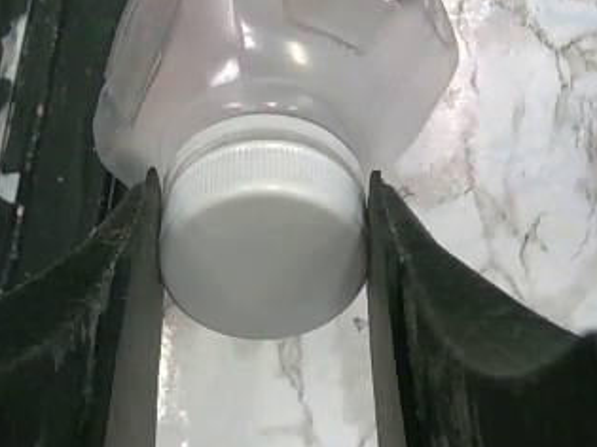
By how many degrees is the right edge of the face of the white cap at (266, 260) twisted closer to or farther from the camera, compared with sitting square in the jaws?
2 degrees farther from the camera

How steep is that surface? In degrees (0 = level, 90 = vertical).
42 degrees

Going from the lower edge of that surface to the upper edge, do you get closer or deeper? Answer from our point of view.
Closer

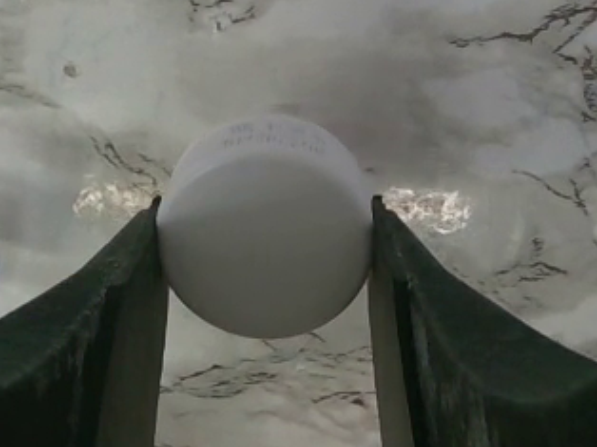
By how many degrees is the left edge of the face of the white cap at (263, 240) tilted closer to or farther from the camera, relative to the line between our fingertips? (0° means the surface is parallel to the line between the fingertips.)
2 degrees closer to the camera

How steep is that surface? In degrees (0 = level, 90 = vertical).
9 degrees

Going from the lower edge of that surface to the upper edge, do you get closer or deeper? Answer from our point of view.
Closer

